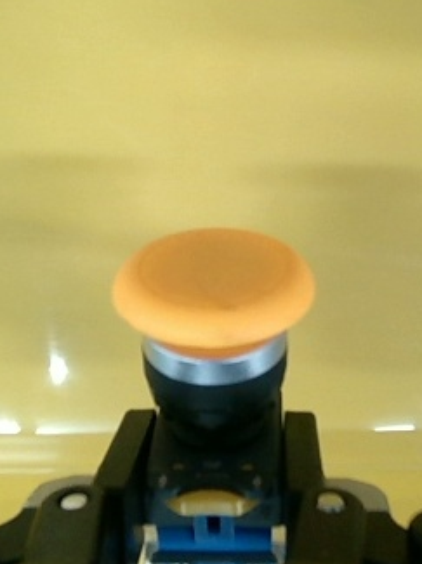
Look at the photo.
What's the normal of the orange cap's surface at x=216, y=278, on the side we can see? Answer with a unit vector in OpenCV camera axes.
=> x=-0.03, y=-0.82, z=-0.57
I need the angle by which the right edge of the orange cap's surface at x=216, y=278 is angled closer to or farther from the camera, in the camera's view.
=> 2° closer
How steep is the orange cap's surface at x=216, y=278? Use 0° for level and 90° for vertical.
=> 90°
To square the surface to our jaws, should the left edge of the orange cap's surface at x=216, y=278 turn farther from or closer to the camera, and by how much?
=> turn it 1° farther from the camera
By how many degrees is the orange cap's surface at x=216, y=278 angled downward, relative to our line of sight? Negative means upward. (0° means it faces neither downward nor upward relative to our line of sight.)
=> -56
